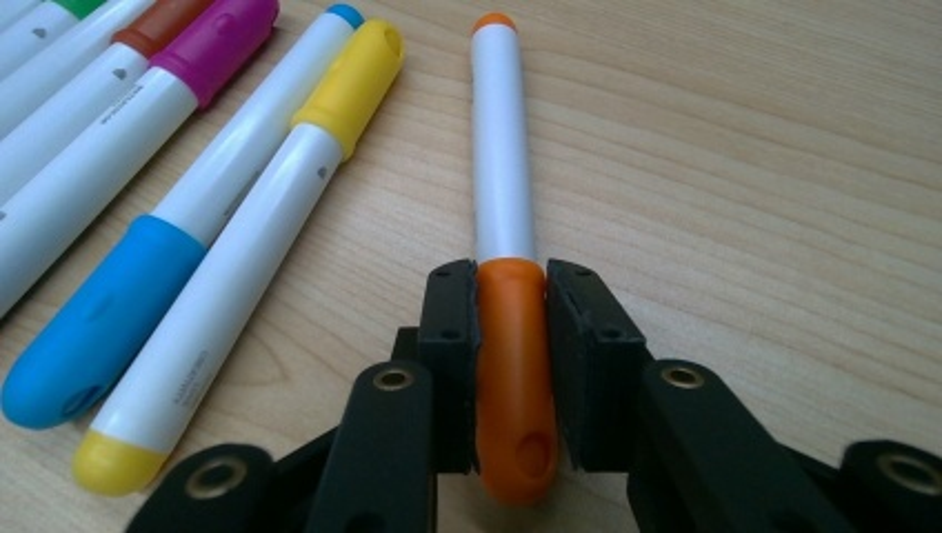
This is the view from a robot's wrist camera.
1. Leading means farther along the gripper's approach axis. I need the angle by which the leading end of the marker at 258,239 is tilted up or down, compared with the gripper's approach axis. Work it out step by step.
Ends: upper 391,25; lower 100,492
Axis, lower to upper (right, down, forward): [0.31, -0.84, 0.45]
Fingers: [-0.01, -0.31, 0.95]
Result: 44 degrees up
